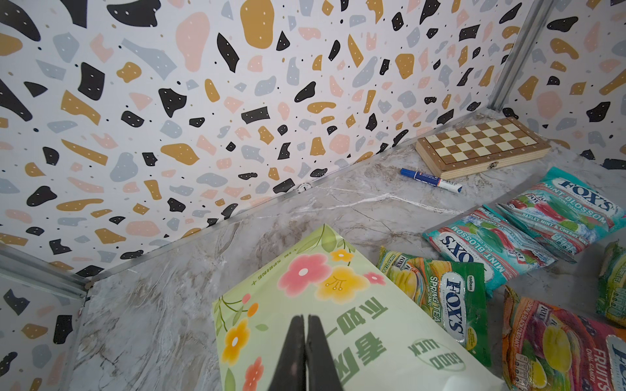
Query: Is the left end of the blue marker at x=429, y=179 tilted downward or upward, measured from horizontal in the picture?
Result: up
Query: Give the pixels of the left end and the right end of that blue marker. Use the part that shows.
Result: x=400, y=170 and x=461, y=189
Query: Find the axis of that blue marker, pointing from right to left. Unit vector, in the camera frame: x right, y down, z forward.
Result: x=-0.79, y=-0.35, z=0.50
